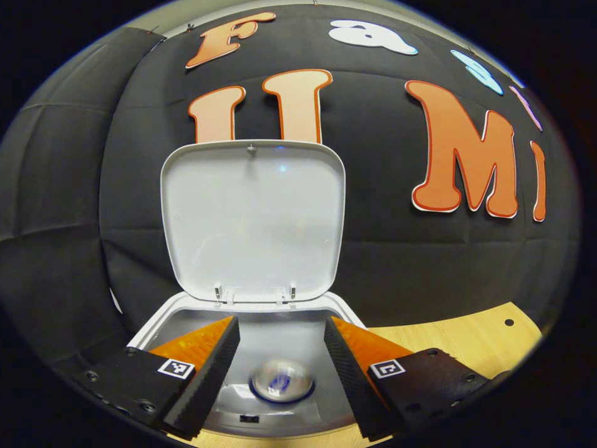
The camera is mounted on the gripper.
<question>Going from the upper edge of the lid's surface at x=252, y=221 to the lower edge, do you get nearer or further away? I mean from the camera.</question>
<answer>Further away</answer>
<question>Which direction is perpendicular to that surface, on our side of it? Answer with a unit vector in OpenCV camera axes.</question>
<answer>(0.18, 0.25, -0.95)</answer>
